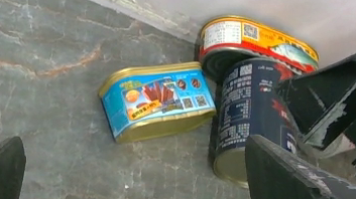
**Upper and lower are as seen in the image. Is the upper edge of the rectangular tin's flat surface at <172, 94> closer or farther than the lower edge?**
Farther.

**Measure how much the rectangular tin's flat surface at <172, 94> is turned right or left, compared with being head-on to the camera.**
32 degrees right.

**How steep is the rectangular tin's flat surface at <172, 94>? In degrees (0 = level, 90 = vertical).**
4 degrees.

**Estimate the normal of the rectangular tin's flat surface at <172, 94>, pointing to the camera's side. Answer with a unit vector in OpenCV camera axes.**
[0.50, -0.41, -0.77]

